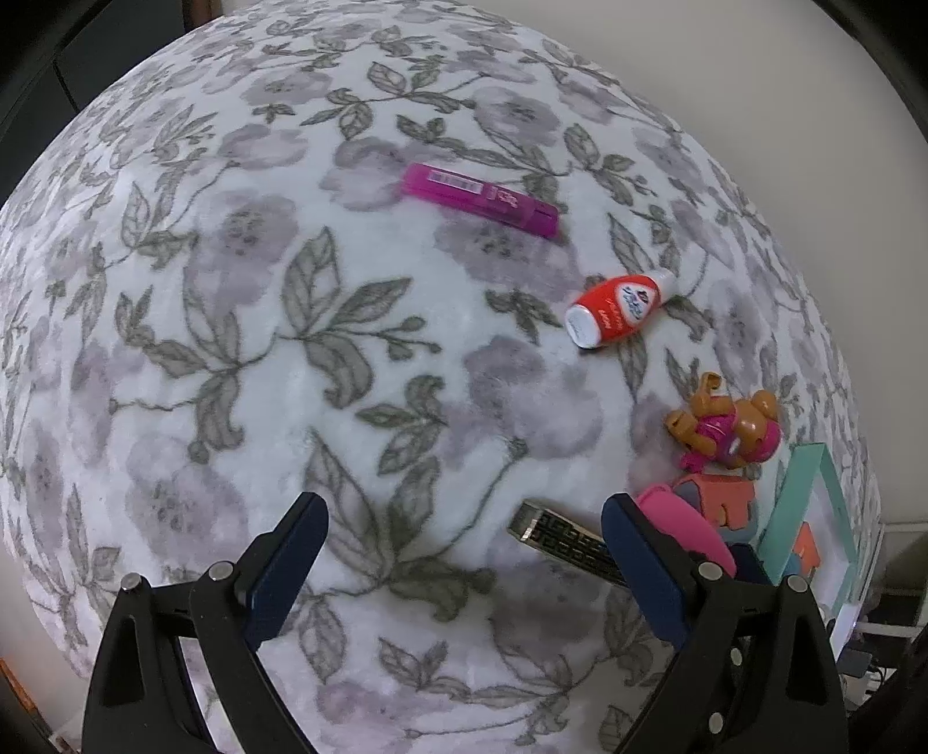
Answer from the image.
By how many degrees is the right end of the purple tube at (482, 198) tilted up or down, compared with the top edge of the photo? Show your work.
Ends: right (559, 227); left (404, 176)
Result: 18 degrees down.
